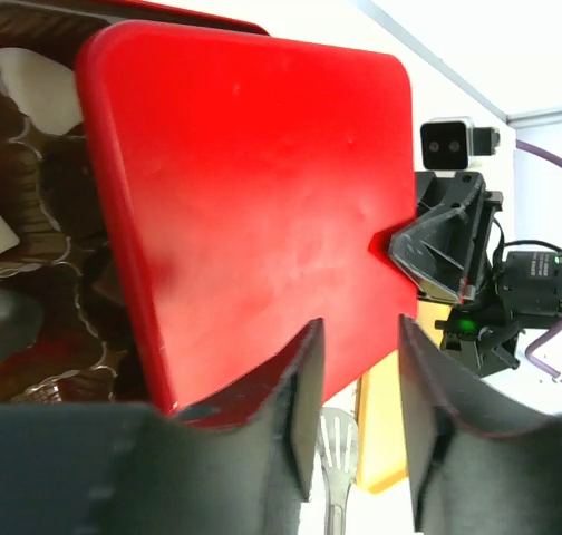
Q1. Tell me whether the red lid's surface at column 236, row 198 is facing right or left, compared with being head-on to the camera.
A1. Right.

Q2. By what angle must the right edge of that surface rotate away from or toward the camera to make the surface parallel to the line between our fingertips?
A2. Turn it 51 degrees toward the camera.

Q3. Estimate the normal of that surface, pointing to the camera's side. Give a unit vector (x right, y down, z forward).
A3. x=0.65, y=0.16, z=-0.74

